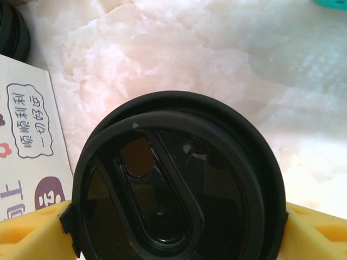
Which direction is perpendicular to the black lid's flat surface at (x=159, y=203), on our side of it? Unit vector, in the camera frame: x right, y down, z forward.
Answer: (-0.30, 0.00, -0.95)
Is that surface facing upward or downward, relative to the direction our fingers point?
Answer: Up
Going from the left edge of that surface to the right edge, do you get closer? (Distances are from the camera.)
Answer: Yes
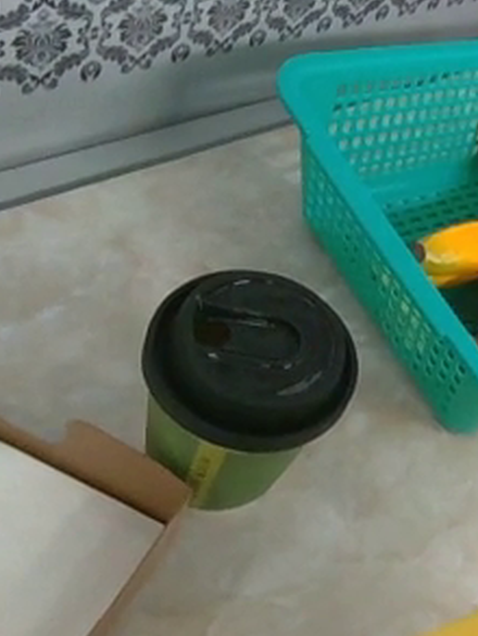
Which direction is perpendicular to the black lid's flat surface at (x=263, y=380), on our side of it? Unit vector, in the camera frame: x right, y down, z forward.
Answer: (0.20, -0.54, -0.82)
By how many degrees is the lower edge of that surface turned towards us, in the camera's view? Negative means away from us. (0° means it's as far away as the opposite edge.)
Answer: 30
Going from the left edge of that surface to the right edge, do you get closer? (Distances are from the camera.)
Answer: No
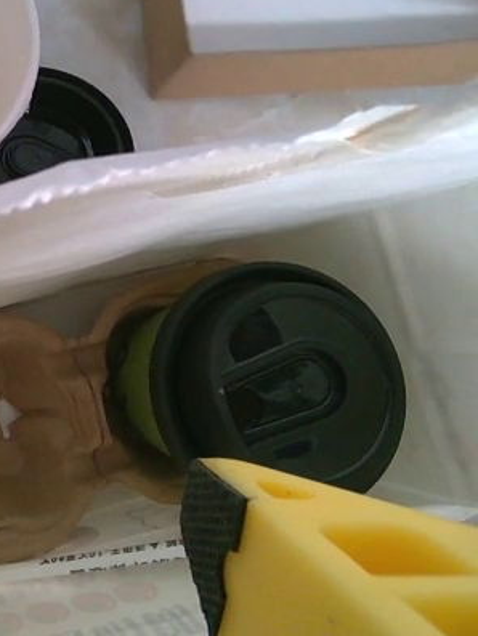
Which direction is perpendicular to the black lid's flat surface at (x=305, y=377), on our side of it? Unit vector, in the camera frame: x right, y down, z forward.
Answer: (0.36, -0.08, -0.93)
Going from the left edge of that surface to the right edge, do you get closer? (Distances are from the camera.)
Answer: No
